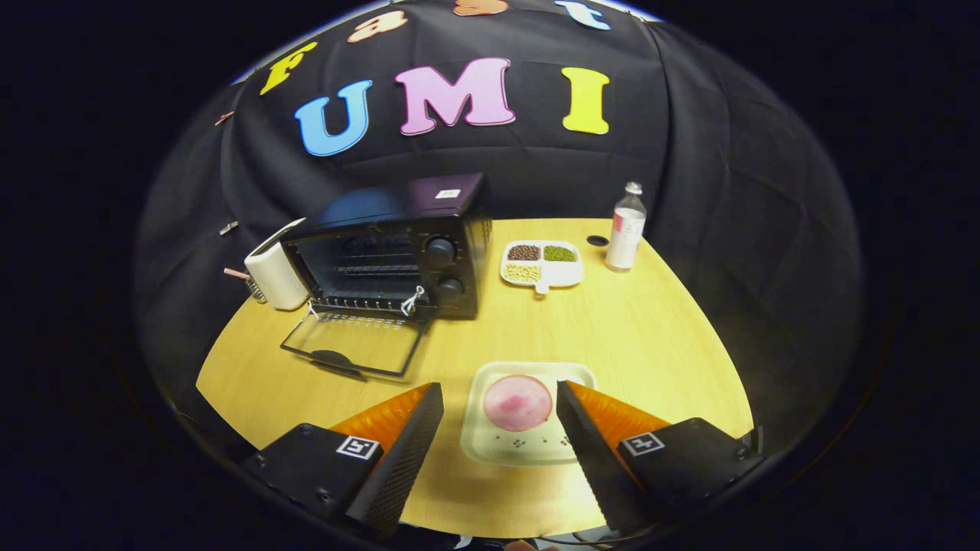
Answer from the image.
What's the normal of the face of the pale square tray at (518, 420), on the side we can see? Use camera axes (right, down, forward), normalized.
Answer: (-0.08, -0.77, -0.63)
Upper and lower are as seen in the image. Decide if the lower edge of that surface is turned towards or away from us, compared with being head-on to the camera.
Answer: towards
